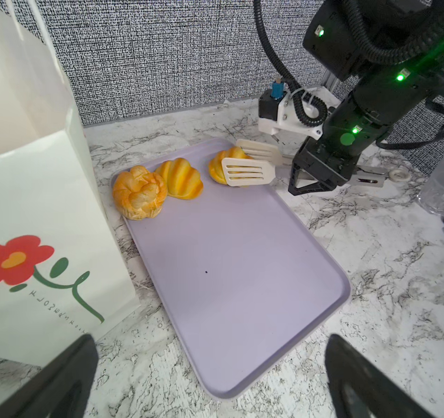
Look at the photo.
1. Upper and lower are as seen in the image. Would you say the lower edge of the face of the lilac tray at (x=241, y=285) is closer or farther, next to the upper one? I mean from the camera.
Closer.
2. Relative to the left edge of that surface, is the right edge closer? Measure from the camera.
Nope.
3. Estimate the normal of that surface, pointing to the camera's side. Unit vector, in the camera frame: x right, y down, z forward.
[0.18, -0.57, -0.80]
